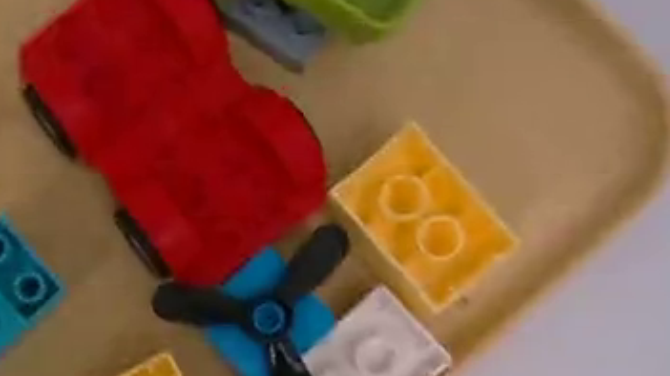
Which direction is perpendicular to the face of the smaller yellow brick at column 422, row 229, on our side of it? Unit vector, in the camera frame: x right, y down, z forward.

x=0.19, y=-0.22, z=-0.96

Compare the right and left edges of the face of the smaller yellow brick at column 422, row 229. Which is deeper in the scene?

Right.

